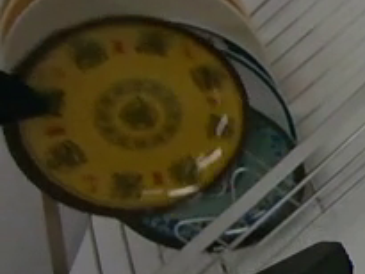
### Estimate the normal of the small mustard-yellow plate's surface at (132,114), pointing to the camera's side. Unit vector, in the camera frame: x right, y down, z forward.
[-0.02, 0.24, -0.97]

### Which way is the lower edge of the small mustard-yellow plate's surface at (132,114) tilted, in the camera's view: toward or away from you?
Away

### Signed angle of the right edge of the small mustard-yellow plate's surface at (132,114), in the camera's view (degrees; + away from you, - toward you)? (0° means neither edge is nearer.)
-5

